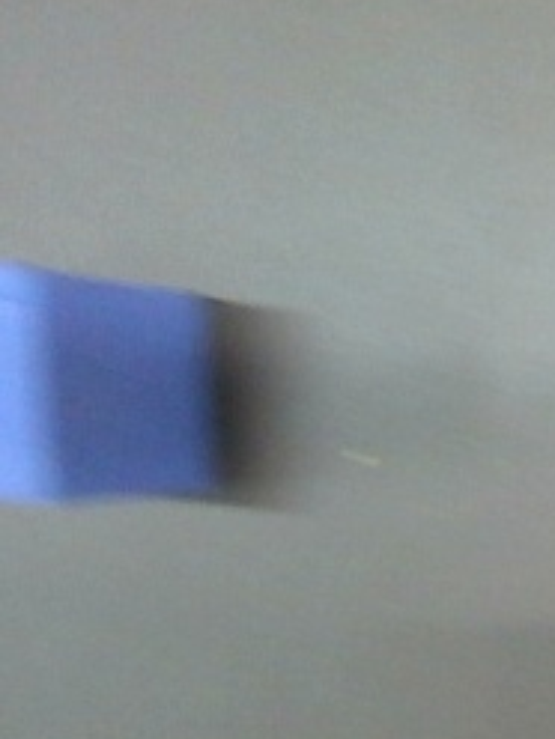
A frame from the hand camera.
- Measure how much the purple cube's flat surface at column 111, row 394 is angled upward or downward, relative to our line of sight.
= downward by 4°
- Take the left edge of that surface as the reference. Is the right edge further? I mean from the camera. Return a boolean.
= true
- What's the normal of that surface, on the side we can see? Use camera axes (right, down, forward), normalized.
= x=0.80, y=0.04, z=-0.59
